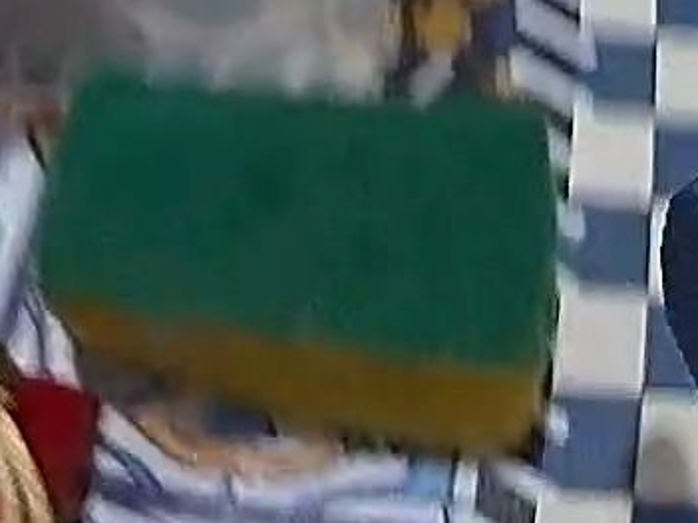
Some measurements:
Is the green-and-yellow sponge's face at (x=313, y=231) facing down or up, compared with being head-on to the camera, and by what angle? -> 23 degrees up
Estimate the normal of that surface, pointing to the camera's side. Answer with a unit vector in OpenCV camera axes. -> (0.00, -0.37, -0.93)
